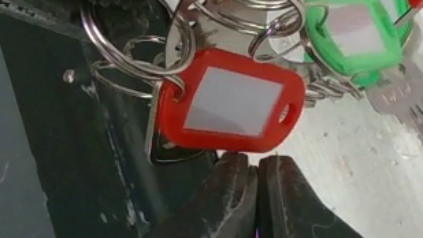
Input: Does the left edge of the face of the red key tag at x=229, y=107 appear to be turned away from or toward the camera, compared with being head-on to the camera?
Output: Toward
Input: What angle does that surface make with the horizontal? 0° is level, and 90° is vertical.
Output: 72 degrees
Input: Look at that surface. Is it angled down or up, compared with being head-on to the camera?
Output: Down
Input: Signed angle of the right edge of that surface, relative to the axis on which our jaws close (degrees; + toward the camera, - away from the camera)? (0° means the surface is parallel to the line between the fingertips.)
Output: -31
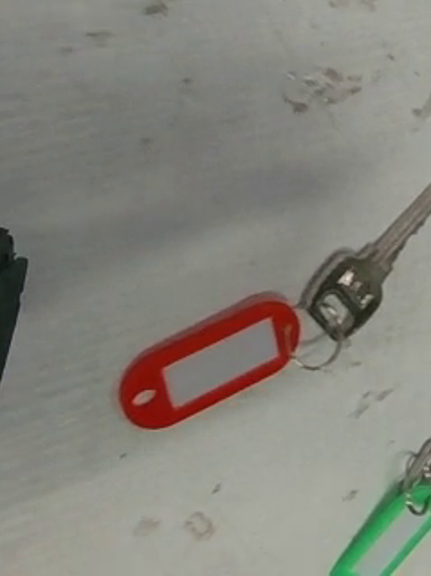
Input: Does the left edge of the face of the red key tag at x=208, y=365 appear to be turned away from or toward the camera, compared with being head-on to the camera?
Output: Toward
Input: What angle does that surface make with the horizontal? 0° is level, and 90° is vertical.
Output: 2 degrees
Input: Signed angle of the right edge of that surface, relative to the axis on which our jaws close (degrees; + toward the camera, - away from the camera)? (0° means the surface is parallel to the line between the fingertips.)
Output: -28
